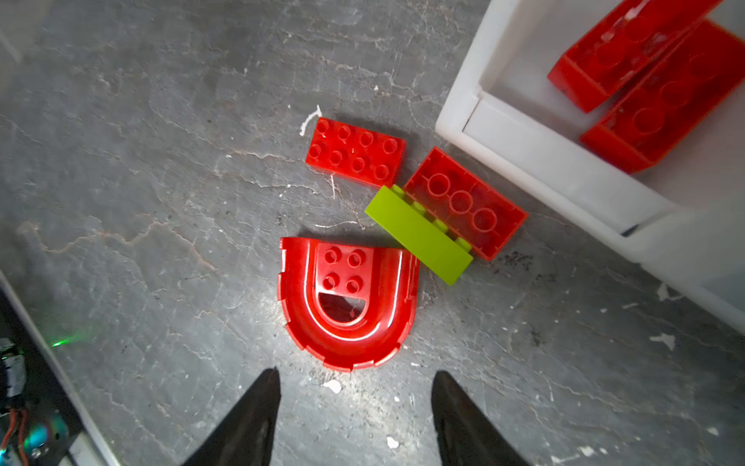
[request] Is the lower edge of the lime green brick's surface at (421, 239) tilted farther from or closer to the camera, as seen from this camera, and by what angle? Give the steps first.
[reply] Normal (right, down, forward): (-0.20, -0.05, -0.98)
Result: Closer by 2°.
